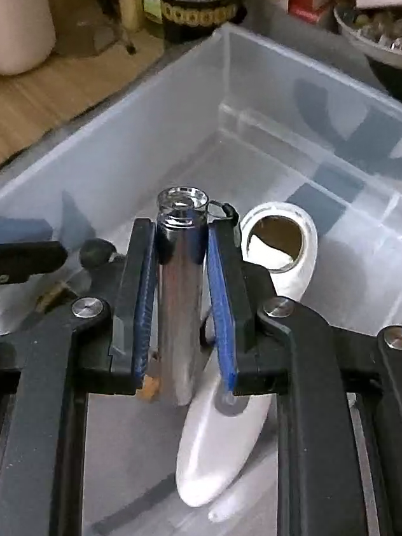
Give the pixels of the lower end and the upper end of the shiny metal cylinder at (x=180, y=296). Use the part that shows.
(x=177, y=404) and (x=182, y=187)

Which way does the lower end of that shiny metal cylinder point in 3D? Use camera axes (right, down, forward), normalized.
x=-0.04, y=0.81, z=0.58

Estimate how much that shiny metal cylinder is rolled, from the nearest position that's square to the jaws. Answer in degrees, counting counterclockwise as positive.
0

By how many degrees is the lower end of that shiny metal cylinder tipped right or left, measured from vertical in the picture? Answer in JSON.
{"direction": "left", "degrees": 1}

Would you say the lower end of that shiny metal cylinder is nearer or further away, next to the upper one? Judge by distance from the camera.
further away

